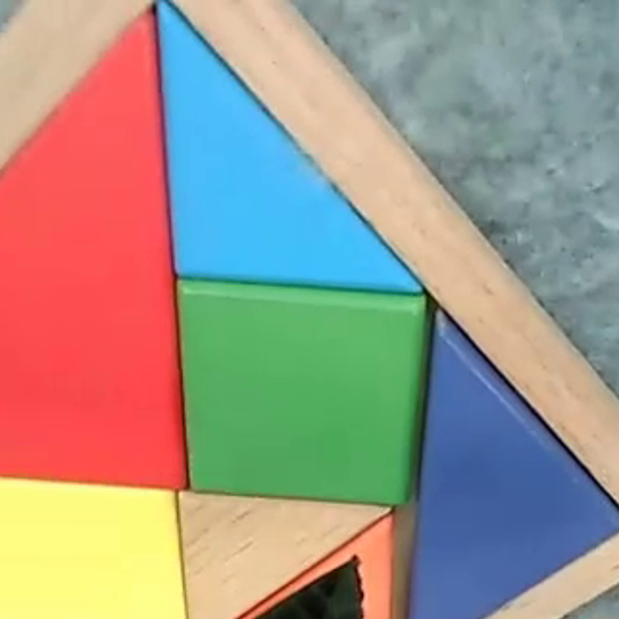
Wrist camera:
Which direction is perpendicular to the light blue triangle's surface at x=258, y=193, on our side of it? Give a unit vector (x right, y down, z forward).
x=-0.13, y=0.33, z=-0.94

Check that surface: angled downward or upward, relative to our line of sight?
down

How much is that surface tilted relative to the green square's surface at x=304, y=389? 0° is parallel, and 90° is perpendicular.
2 degrees

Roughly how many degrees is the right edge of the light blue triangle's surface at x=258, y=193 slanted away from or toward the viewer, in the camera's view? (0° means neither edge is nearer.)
11 degrees toward

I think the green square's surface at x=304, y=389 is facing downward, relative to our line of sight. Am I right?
yes

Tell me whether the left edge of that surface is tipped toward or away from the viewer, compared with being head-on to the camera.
away

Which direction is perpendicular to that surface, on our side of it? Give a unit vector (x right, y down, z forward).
x=-0.14, y=0.36, z=-0.92

